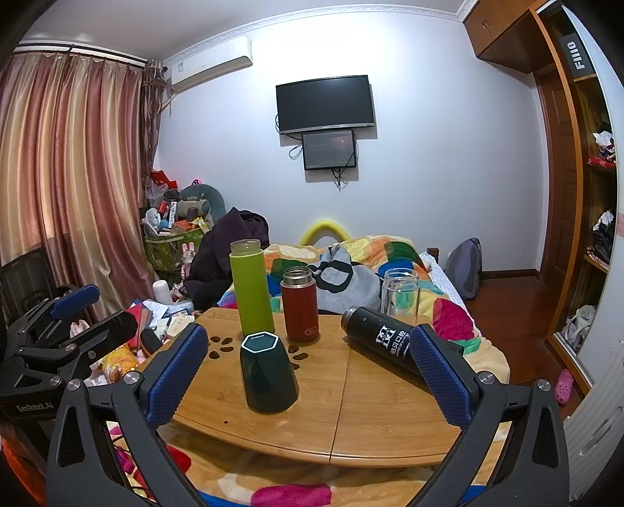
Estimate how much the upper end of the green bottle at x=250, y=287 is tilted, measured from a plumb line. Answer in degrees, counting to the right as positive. 0
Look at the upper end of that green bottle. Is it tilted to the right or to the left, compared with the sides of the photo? Left.
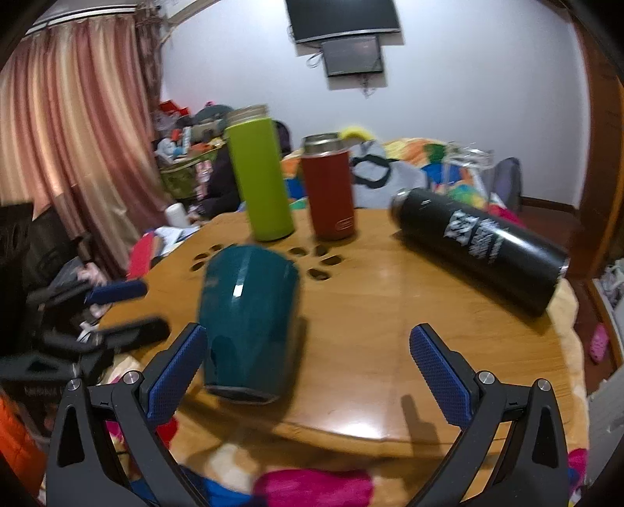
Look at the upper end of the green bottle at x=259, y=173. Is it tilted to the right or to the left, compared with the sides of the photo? Left.
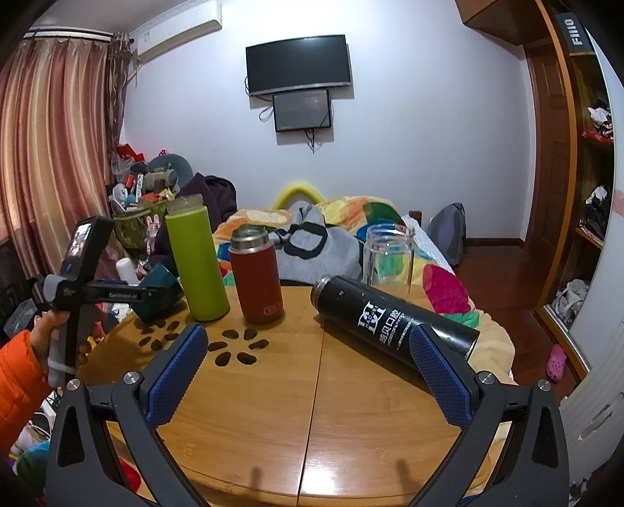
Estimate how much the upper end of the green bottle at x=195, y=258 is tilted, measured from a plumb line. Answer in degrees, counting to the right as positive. -1
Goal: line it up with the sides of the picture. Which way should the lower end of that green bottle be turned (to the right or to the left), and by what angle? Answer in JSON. {"turn": "left", "degrees": 15}
